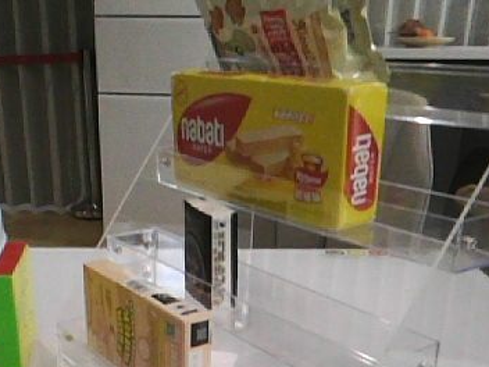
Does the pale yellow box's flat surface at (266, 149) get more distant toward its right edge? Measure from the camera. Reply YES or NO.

NO

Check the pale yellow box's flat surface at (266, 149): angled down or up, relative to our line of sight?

down

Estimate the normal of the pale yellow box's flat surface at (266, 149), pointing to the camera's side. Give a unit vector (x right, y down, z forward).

x=-0.76, y=0.13, z=-0.64

